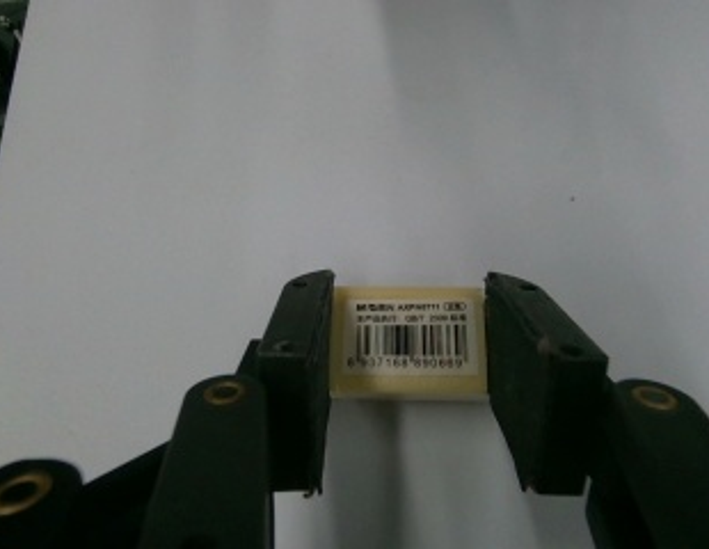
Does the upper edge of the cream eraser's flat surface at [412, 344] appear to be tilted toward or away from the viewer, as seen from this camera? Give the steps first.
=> Normal (right, down, forward): x=-0.09, y=-0.32, z=-0.94
Result: Away from the viewer.
